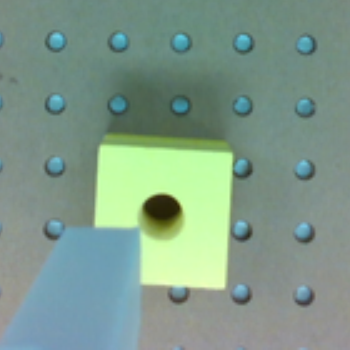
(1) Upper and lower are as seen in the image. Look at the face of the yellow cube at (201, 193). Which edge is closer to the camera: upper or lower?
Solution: the upper edge
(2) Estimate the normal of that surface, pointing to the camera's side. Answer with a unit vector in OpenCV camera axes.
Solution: (-0.01, 0.18, -0.98)
